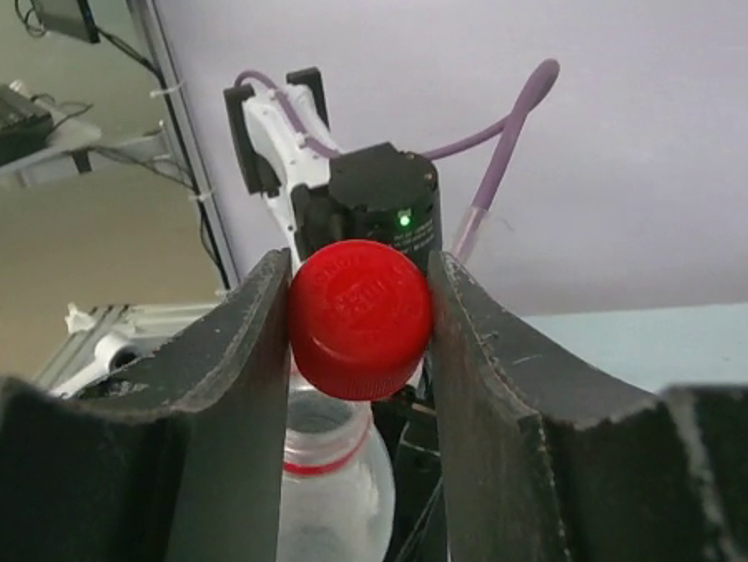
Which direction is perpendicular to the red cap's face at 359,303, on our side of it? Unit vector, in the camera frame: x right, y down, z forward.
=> [0.07, -0.37, -0.93]
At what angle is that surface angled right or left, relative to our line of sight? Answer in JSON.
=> {"direction": "right", "degrees": 3}
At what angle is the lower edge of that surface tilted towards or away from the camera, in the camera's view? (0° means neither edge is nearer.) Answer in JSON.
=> {"direction": "towards", "degrees": 20}
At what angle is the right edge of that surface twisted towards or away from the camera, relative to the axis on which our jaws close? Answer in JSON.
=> {"direction": "away", "degrees": 4}
